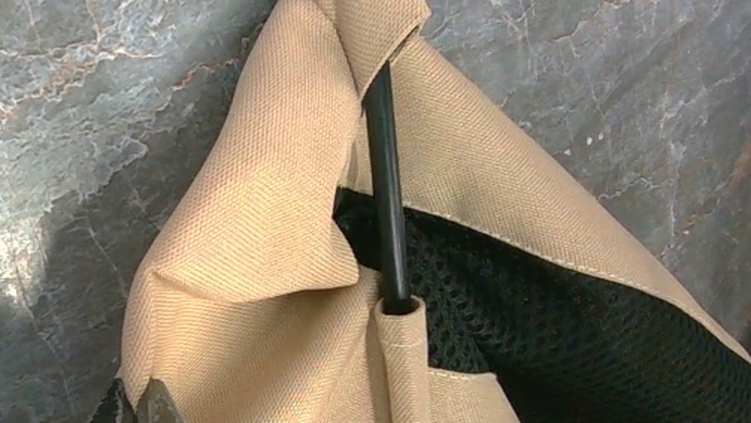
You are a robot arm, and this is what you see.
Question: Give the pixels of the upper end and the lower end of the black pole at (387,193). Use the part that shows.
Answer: (374,65) and (399,314)

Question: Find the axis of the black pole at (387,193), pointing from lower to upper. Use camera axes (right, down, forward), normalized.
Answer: [-0.12, -0.99, -0.04]

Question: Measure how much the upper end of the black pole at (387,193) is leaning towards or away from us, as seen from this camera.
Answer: 1° towards

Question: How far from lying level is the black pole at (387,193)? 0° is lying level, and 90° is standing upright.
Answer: 11°

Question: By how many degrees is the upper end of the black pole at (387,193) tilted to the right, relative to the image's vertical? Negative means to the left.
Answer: -6

